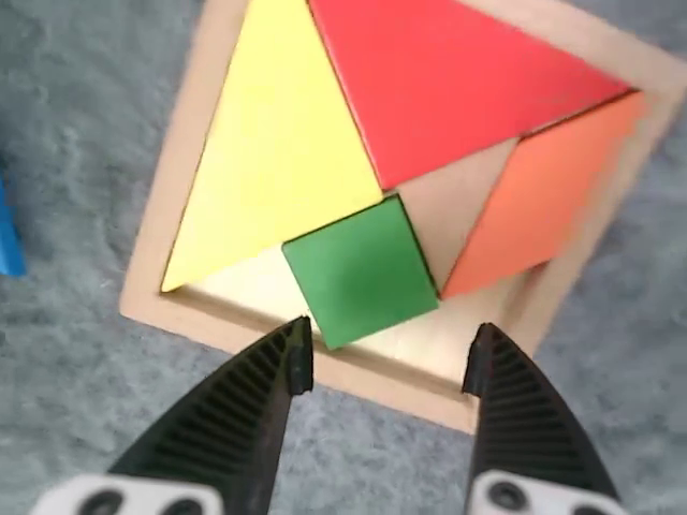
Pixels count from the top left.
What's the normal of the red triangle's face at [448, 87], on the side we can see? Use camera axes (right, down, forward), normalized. (0.03, 0.26, -0.97)
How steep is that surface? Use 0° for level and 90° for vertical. 2 degrees.
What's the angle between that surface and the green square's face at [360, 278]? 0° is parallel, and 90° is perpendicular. 3 degrees.
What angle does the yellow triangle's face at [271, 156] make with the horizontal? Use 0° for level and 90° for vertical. 1 degree.
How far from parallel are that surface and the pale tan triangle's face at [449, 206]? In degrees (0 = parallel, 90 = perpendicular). 1 degree.
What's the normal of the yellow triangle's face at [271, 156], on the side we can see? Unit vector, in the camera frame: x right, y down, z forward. (-0.01, 0.28, -0.96)
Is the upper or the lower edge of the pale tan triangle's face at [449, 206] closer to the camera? Upper.
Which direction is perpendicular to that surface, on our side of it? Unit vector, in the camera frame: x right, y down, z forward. (-0.02, 0.29, -0.96)
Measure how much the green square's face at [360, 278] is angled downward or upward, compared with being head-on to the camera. Down by 20 degrees.
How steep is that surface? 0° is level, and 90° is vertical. 1 degree.
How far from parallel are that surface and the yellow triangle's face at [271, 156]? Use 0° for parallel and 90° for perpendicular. 1 degree.
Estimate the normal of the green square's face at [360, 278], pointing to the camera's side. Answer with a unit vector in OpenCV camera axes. (-0.01, 0.30, -0.96)
